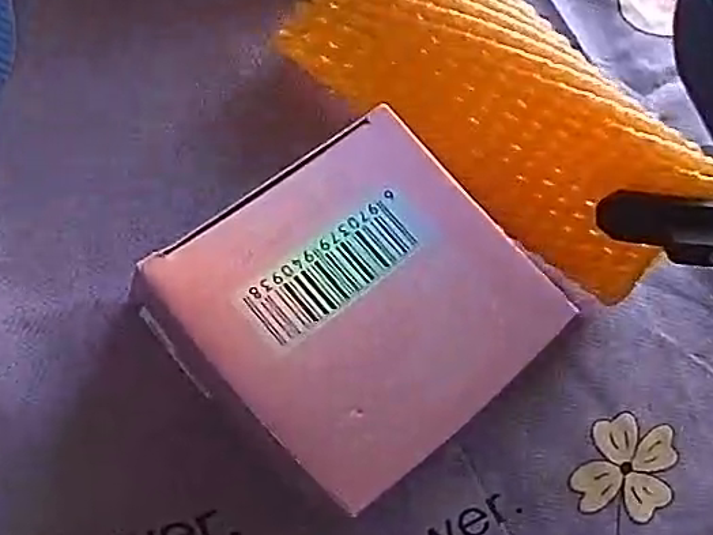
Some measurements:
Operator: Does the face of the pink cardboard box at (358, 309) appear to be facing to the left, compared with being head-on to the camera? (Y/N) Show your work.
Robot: Normal (right, down, forward): (0.27, -0.21, -0.94)
Result: N
